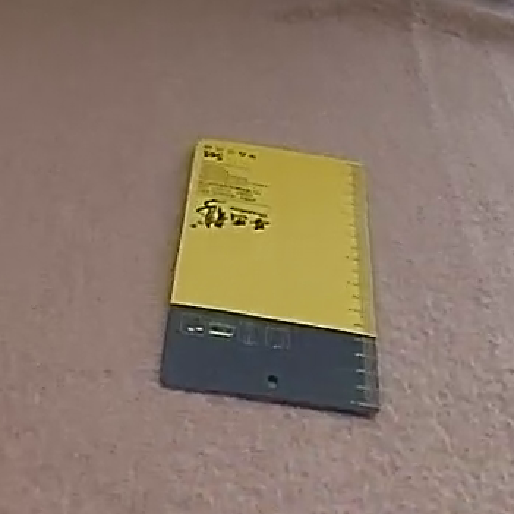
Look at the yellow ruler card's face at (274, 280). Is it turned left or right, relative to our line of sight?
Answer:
Right.
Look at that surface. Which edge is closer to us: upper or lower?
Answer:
Lower.
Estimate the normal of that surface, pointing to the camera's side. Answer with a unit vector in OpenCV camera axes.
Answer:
[0.23, -0.73, -0.64]
